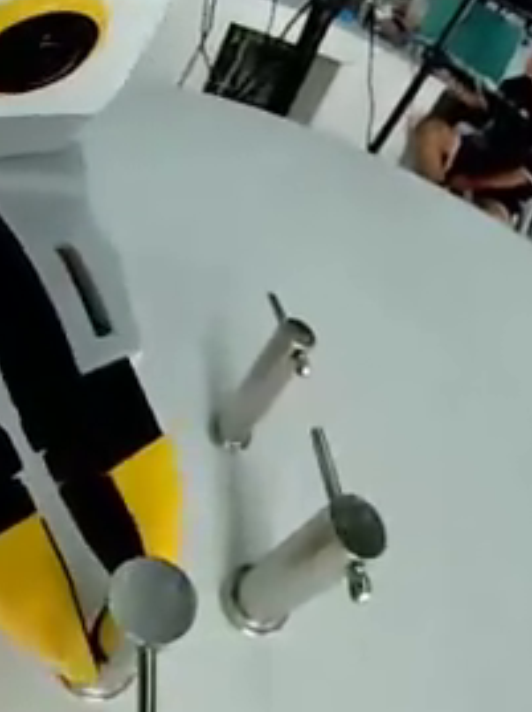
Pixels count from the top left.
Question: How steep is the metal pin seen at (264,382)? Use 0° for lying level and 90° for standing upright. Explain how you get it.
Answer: Ends: upper (310,320); lower (217,444)
Axis, lower to upper (right, down, forward): [0.45, -0.64, -0.63]
Up: [0.43, -0.65, -0.62]
Result: 89°.

